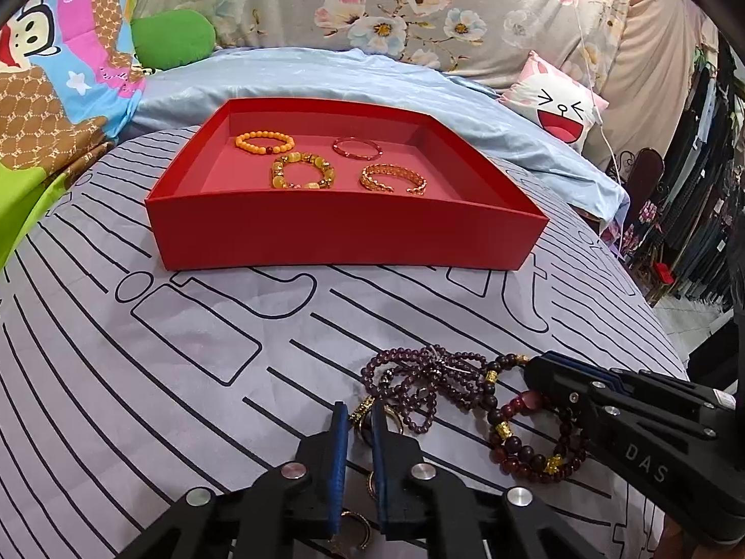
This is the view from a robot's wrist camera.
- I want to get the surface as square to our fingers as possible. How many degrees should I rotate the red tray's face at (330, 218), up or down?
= Turn it 42° up
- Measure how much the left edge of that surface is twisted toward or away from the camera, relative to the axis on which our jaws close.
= 10° toward the camera
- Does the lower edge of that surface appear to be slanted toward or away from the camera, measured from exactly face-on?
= Away from the camera
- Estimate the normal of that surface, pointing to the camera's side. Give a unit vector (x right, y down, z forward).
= x=0.20, y=0.73, z=-0.65
